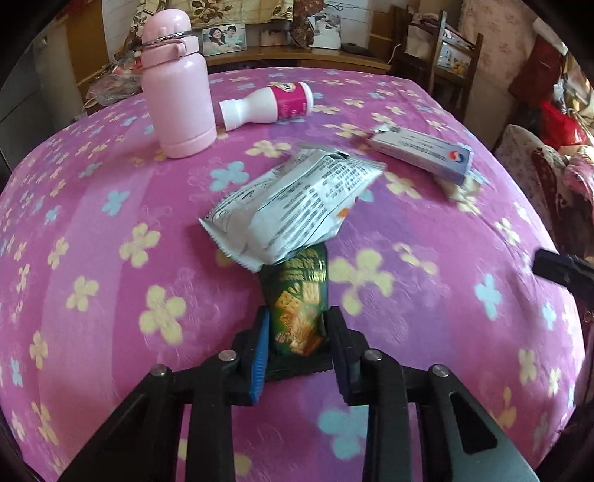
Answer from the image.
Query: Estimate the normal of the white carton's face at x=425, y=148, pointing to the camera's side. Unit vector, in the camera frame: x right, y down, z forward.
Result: (-0.32, -0.44, -0.84)
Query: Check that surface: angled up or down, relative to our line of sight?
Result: Up
